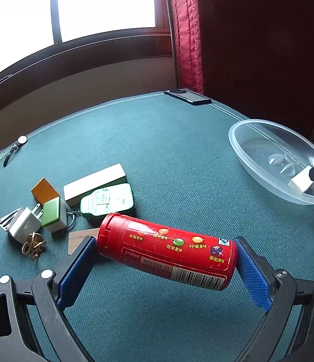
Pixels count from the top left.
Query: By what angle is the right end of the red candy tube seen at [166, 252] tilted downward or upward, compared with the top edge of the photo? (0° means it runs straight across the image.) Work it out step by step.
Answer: Ends: right [234, 268]; left [99, 229]
Result: down by 16°
